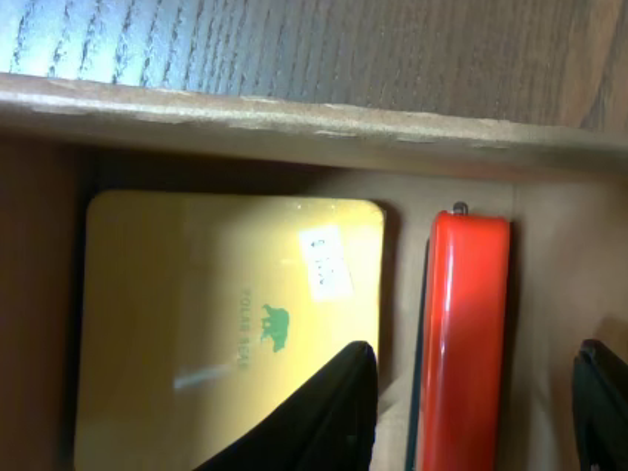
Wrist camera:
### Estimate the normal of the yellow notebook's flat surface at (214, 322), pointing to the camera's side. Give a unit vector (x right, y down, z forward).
[-0.08, 0.08, -0.99]

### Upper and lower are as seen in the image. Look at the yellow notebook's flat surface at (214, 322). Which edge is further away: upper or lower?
Lower.

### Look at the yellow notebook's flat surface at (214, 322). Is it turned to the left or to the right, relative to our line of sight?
Left.

